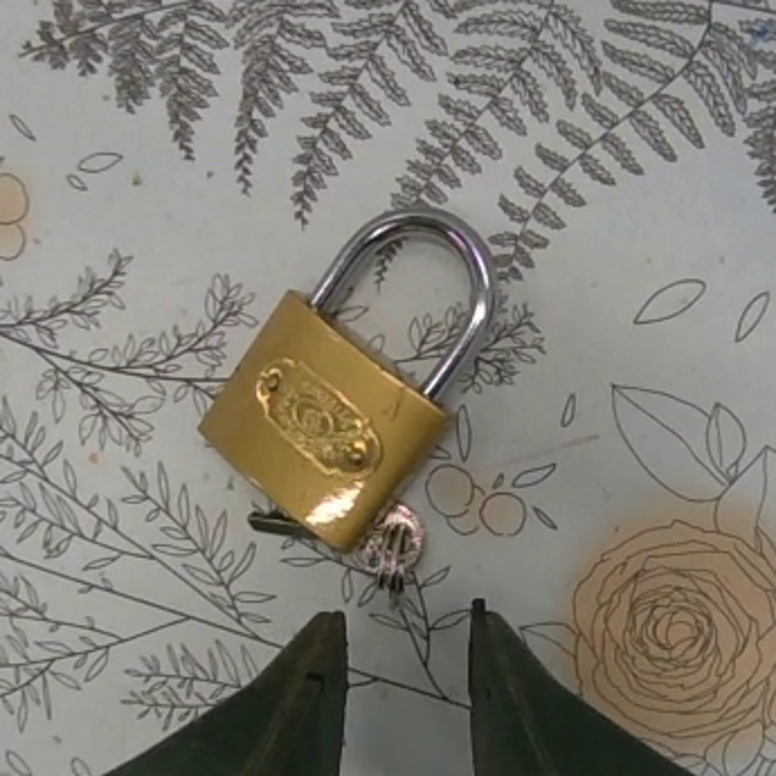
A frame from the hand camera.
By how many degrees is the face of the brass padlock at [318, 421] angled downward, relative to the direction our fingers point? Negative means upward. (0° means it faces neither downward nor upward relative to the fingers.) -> -42
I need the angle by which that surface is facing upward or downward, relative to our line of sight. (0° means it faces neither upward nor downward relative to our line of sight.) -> Down by 2 degrees.
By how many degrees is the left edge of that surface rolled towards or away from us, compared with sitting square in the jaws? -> Away by 11 degrees.
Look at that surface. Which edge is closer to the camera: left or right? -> Right.
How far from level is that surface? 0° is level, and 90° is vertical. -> 2 degrees.
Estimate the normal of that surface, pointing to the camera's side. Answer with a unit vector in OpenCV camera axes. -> x=-0.23, y=-0.01, z=-0.97
